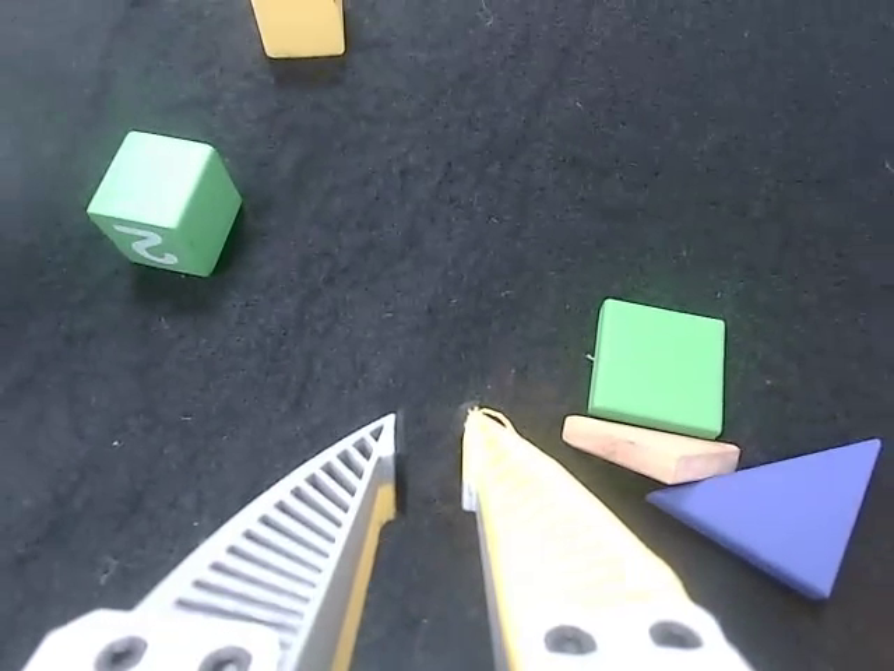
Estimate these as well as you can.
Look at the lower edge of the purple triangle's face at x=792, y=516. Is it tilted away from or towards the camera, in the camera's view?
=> Towards the camera
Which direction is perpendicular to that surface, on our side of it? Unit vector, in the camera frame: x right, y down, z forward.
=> (-0.05, -0.38, -0.93)
